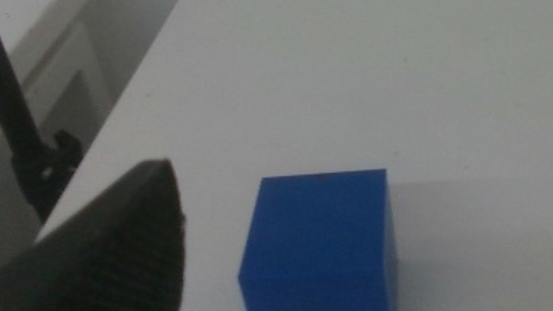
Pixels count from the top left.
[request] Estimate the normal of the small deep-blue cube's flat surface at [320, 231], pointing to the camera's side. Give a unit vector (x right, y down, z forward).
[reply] x=-0.23, y=-0.73, z=-0.64
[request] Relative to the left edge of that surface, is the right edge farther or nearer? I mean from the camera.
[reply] Nearer.
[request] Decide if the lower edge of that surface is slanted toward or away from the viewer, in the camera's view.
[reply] Toward.
